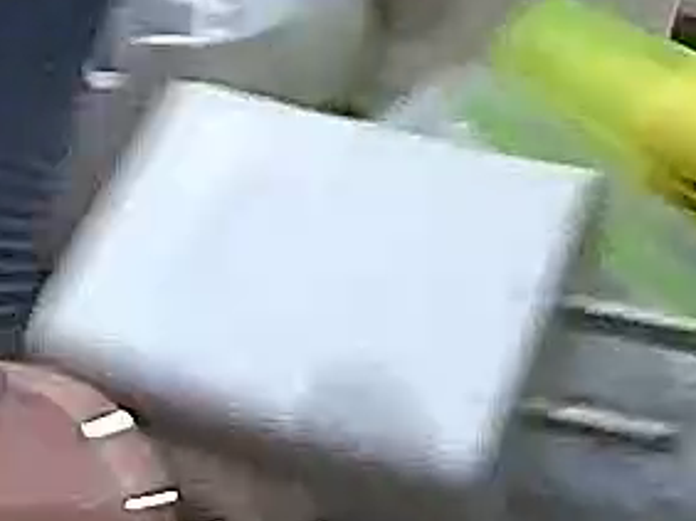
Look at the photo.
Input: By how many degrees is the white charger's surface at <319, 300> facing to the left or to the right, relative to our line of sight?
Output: left by 14 degrees
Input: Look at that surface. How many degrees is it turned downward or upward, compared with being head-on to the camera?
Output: up by 25 degrees
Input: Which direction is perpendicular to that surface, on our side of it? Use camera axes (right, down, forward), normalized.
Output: (-0.21, -0.44, -0.88)
